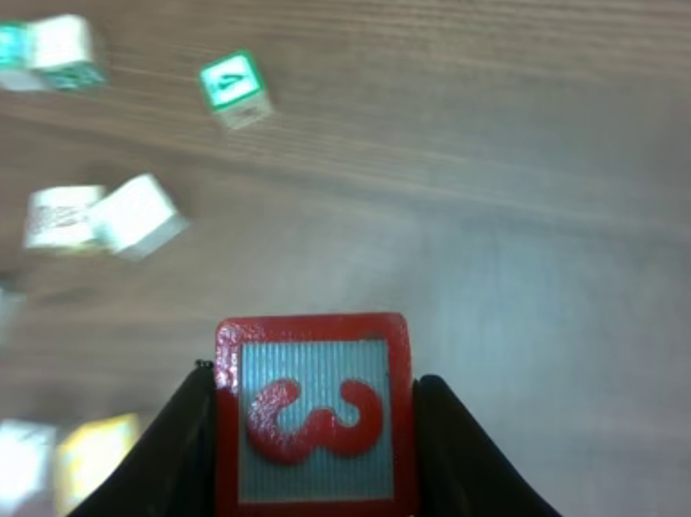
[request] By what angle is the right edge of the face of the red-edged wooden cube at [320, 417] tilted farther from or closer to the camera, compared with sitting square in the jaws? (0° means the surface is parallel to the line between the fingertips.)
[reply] 0 degrees
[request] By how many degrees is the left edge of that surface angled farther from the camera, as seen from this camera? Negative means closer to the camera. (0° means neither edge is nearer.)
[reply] 2
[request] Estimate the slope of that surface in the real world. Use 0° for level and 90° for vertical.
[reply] 7 degrees
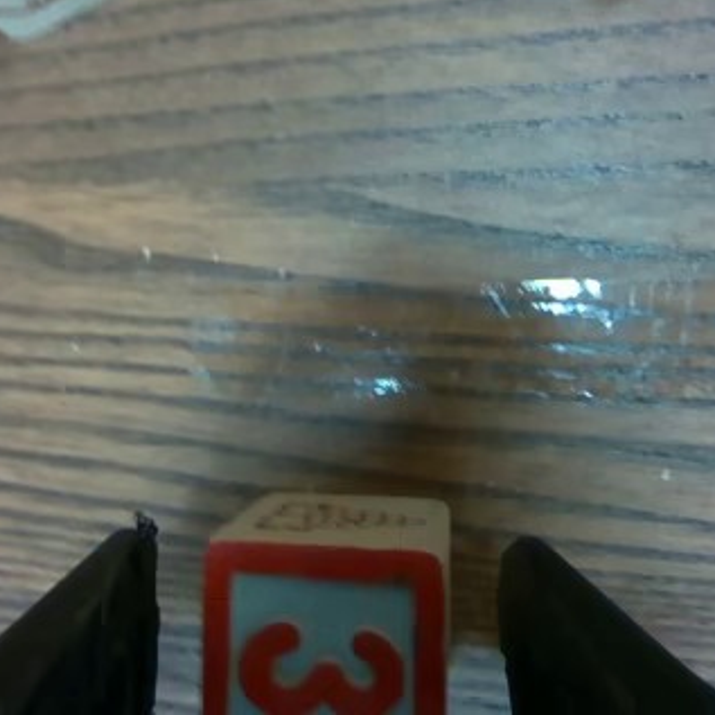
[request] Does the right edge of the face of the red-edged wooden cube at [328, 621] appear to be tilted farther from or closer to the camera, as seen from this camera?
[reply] closer
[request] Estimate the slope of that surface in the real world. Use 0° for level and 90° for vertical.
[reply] 1 degree
